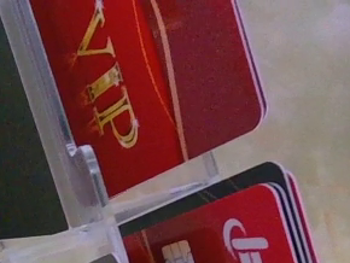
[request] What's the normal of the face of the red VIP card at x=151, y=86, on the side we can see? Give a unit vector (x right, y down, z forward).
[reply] x=-0.65, y=0.01, z=-0.76
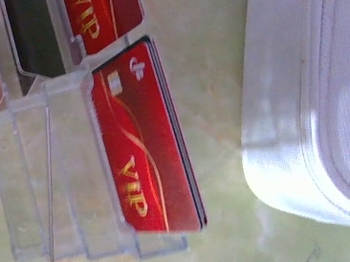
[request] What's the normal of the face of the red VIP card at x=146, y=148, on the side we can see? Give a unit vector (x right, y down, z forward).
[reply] x=-0.62, y=0.14, z=-0.77
